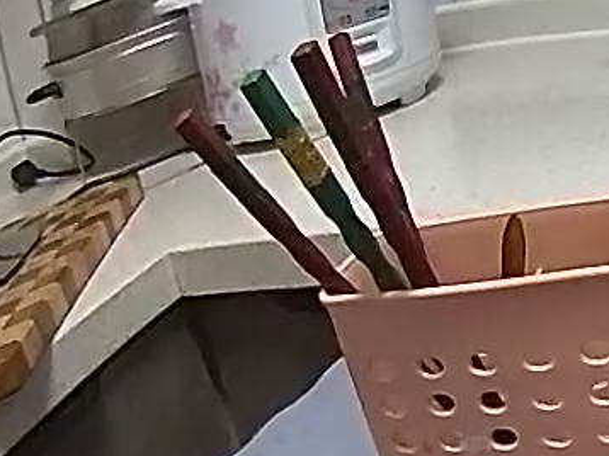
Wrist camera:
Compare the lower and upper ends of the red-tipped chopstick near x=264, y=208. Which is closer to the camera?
upper

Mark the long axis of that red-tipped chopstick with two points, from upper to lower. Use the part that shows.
x=182, y=114 and x=349, y=301

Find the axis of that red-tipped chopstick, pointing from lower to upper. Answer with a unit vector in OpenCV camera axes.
(-0.64, -0.68, -0.35)

